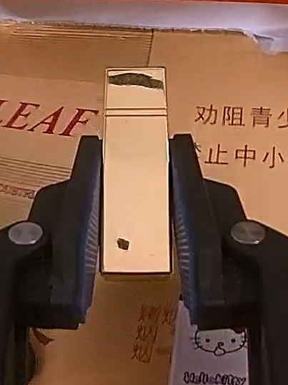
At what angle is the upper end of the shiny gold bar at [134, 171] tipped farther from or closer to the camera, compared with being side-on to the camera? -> Farther from the camera by 19 degrees.
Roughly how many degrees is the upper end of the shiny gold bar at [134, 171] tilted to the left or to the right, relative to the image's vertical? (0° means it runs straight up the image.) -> 0 degrees.
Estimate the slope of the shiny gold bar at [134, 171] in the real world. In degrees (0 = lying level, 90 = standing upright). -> 1 degree.
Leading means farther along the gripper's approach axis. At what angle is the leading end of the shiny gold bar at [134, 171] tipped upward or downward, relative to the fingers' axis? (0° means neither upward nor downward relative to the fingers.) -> Upward by 39 degrees.
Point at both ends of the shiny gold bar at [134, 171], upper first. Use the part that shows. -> [134, 68] and [134, 274]
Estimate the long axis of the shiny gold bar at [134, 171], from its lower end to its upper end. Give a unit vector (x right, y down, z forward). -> [-0.01, -0.97, 0.26]
